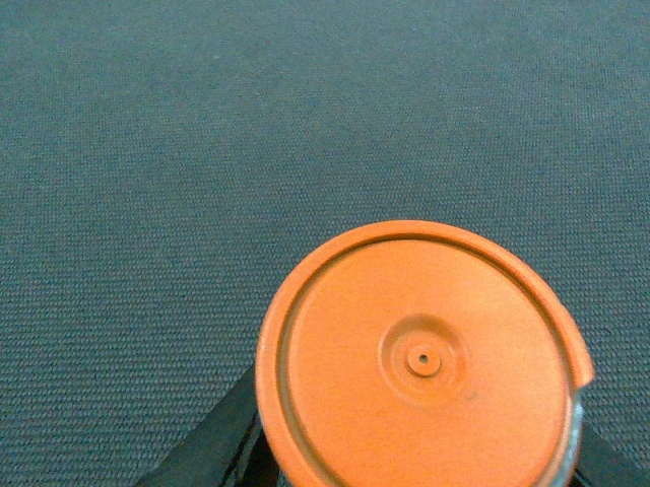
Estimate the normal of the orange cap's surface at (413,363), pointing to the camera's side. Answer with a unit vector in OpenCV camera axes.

x=-0.02, y=-0.36, z=-0.93

